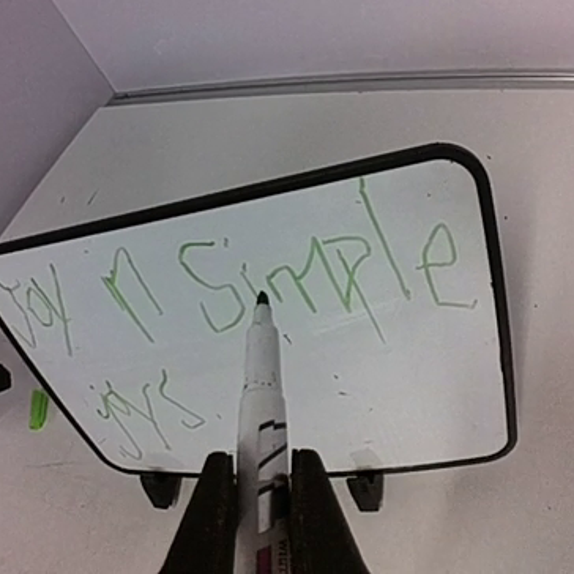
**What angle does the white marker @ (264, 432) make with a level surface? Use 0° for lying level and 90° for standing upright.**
17 deg.

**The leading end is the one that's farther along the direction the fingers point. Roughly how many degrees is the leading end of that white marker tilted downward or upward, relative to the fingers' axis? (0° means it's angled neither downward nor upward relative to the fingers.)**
0 deg.

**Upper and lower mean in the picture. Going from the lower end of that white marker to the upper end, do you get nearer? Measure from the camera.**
No.

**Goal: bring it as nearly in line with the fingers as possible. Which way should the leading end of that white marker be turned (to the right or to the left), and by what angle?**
Turn it 1 deg left.

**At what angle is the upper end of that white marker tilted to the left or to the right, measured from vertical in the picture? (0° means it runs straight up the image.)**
1 deg right.

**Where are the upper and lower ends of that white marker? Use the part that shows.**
(265, 292) and (262, 573)

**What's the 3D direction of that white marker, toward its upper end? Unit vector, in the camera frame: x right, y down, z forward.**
(-0.03, -0.58, 0.81)

